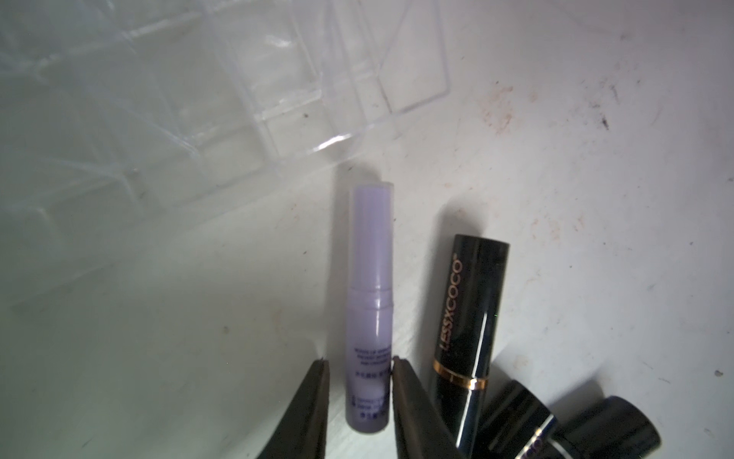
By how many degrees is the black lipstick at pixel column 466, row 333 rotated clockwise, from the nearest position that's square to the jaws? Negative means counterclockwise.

11

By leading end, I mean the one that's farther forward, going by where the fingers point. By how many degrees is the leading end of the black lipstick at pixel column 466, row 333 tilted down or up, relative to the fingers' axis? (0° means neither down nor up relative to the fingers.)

up by 64°

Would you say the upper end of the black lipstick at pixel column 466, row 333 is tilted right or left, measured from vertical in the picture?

right

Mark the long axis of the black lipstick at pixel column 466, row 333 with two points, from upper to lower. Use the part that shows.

column 482, row 237 and column 448, row 447

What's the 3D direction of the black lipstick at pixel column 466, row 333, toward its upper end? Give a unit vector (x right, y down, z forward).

[0.16, -0.99, -0.02]

